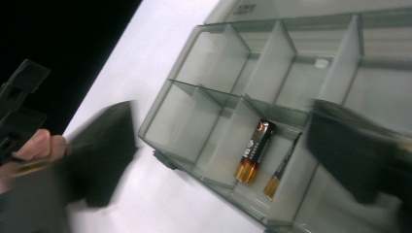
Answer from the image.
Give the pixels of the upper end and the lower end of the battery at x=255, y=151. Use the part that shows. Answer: x=268, y=121 and x=241, y=181
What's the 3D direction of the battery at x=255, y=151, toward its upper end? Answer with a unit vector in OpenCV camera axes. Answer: x=0.46, y=-0.86, z=0.24
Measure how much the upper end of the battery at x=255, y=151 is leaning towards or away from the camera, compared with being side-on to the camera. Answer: 12 degrees away.
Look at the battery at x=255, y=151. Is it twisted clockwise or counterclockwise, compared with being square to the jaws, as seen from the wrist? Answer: Clockwise.
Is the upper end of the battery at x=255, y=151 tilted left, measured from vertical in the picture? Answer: No.
